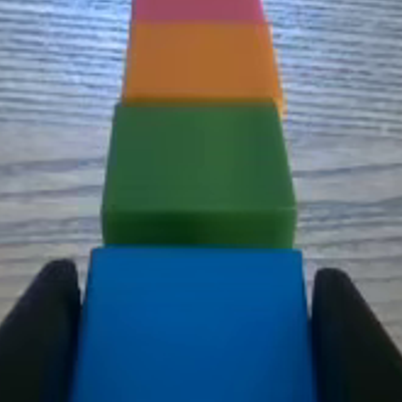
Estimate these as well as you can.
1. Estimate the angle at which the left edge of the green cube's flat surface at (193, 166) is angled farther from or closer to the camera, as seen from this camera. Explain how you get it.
Normal (right, down, forward): x=0.00, y=-0.74, z=-0.67
Result: 1° farther from the camera
